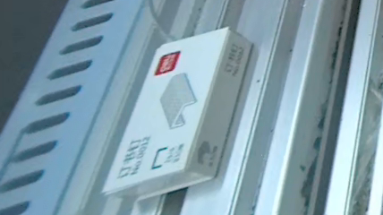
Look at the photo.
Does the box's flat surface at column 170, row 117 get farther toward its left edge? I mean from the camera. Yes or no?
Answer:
Yes
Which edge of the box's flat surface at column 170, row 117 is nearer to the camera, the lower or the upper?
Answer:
Lower
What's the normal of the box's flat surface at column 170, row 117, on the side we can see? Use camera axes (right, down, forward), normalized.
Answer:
(-0.62, -0.39, -0.69)
